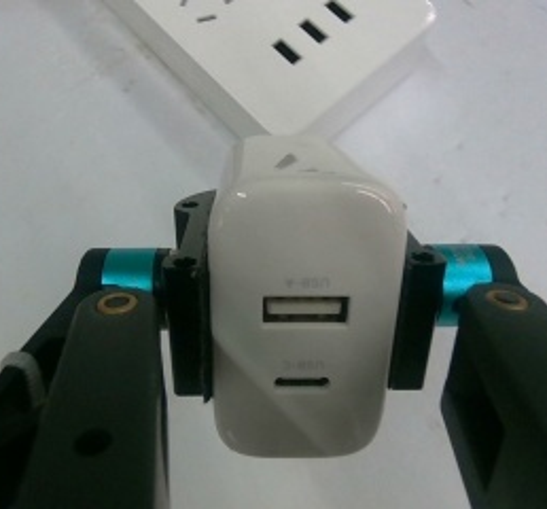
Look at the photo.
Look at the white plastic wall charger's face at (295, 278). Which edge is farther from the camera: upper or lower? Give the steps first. Normal (right, down, forward): (0.03, 0.33, -0.94)
Result: lower
